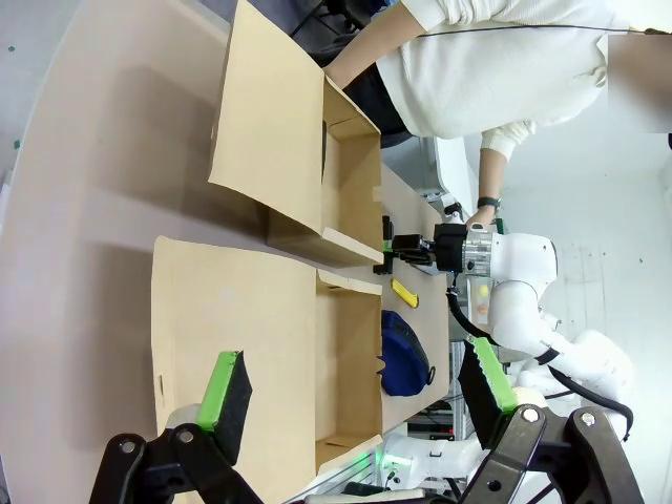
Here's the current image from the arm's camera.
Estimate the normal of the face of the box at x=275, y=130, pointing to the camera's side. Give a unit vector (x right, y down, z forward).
[0.91, -0.07, -0.41]

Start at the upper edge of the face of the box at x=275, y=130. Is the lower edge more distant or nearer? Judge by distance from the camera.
nearer

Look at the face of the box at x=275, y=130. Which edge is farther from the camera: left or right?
right

